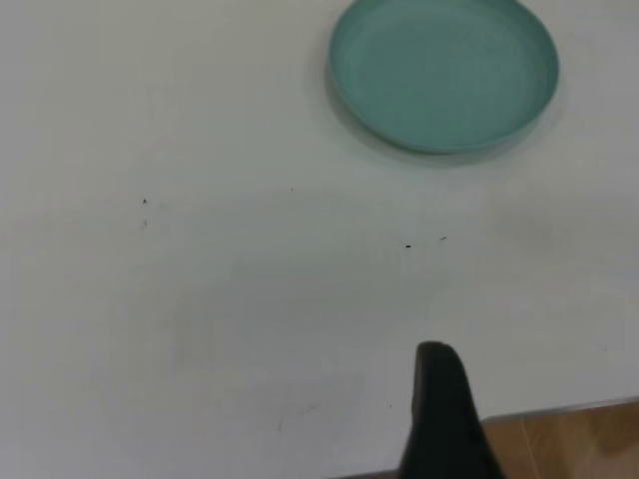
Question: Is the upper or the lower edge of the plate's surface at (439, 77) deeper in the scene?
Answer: upper

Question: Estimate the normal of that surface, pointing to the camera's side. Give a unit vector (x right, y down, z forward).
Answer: x=-0.02, y=-0.42, z=-0.91

